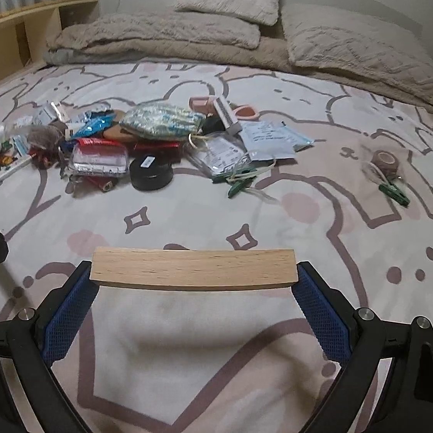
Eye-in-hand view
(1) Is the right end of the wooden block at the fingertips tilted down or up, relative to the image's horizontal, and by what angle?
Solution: 0 degrees.
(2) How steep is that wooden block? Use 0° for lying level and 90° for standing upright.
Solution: 4 degrees.
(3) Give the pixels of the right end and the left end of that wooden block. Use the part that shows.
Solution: 297,267 and 90,266
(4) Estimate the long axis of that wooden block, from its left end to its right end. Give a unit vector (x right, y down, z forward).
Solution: x=0.99, y=0.01, z=0.14
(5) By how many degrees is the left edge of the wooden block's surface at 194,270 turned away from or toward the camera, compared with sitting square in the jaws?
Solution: Toward by 3 degrees.
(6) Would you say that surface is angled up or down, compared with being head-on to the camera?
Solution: Up.
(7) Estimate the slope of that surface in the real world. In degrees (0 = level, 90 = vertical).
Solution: 14 degrees.
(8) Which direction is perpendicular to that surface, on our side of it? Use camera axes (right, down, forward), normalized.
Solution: x=0.13, y=-0.48, z=-0.87
